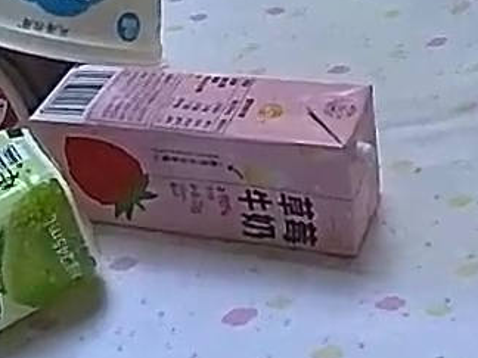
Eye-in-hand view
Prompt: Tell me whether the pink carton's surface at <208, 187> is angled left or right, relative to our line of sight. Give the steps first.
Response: Normal (right, down, forward): x=-0.32, y=0.59, z=-0.74
Result: left

